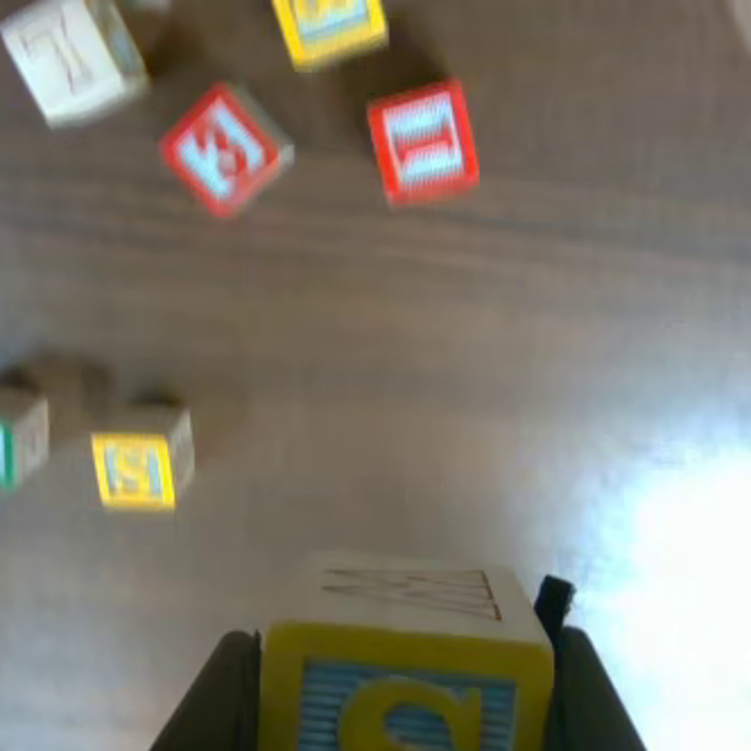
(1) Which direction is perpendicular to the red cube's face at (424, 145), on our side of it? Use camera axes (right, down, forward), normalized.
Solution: x=-0.05, y=0.37, z=-0.93
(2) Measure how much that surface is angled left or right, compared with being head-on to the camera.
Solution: 0°.
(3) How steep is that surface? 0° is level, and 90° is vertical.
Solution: 0°.
